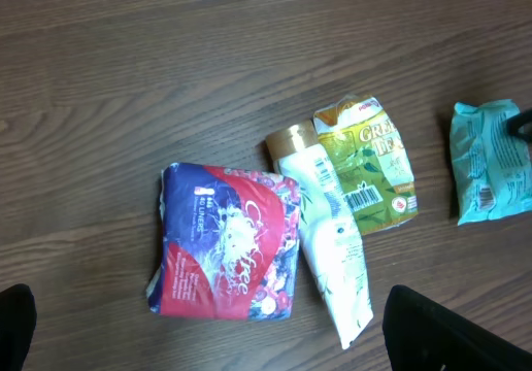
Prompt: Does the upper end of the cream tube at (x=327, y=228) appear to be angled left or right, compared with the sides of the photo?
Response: left

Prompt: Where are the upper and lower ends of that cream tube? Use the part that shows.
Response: (x=296, y=124) and (x=361, y=346)

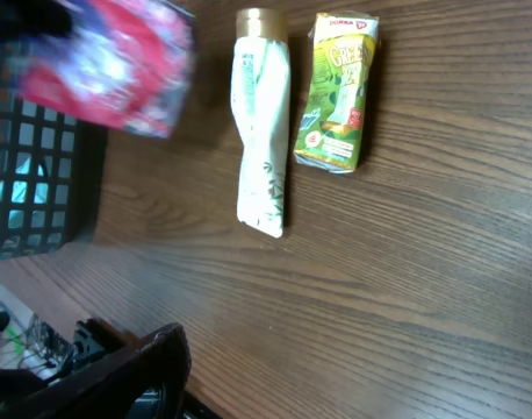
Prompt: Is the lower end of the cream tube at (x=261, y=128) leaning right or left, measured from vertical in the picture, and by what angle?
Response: 1° right

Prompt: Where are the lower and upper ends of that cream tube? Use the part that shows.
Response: (x=263, y=237) and (x=260, y=8)

